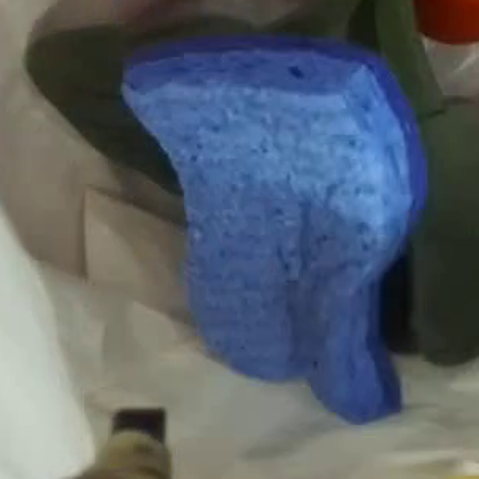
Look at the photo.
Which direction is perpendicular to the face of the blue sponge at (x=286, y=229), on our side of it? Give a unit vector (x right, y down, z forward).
x=-0.29, y=0.54, z=-0.79
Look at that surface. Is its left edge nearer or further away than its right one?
Further away.
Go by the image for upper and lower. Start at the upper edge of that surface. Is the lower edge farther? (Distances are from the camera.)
Yes.
